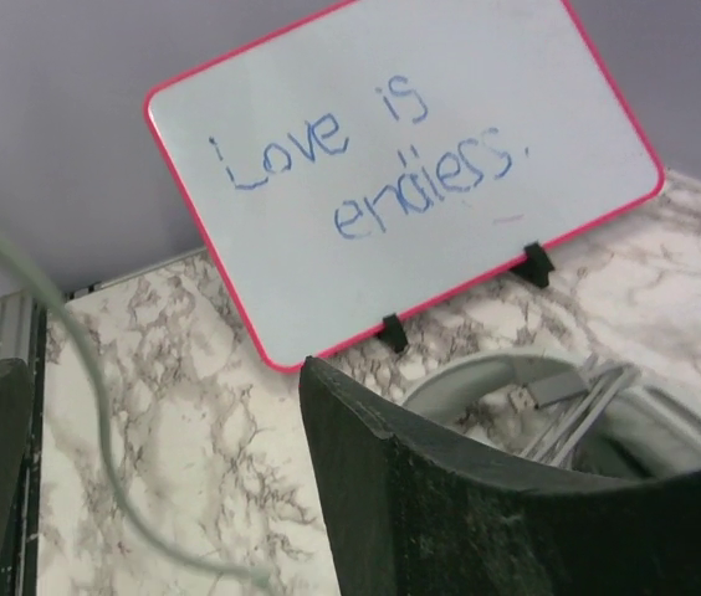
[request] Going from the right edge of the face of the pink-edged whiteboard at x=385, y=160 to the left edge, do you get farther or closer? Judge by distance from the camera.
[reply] Closer.
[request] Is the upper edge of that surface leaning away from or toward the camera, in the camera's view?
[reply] Away.
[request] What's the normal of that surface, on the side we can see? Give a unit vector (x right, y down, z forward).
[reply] x=0.29, y=-0.09, z=-0.95
